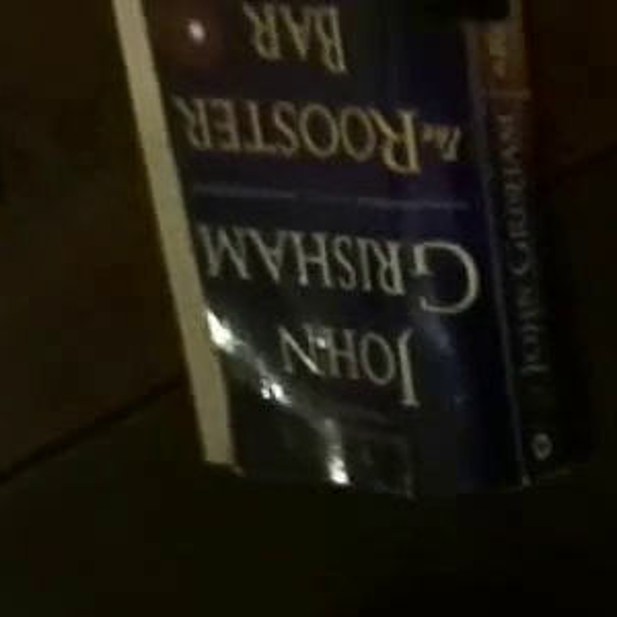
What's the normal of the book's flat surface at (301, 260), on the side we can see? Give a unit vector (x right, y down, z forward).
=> (-0.69, 0.14, -0.71)
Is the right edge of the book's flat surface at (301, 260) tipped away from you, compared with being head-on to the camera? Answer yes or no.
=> No
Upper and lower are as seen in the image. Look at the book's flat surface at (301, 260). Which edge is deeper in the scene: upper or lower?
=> The lower edge
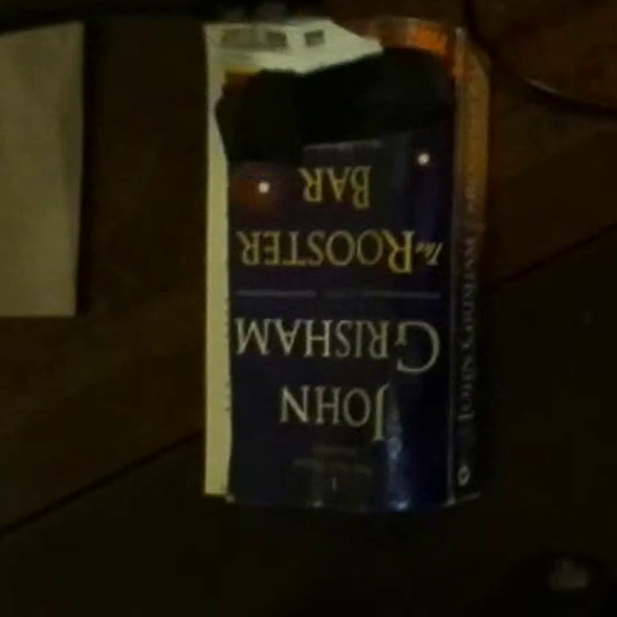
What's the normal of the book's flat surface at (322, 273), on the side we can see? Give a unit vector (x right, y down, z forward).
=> (-0.62, -0.03, -0.79)
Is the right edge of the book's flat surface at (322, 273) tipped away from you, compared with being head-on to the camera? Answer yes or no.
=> No
